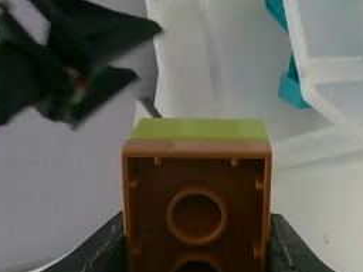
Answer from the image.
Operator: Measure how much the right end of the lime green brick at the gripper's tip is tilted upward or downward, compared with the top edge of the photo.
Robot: 0°
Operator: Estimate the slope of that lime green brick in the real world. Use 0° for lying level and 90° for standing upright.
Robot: 63°
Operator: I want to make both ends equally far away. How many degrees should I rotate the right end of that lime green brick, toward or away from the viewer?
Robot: 0°
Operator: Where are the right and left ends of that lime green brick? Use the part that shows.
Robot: 267,130 and 131,130
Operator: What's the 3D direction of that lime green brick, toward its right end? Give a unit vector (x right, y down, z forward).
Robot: x=1.00, y=0.00, z=-0.03
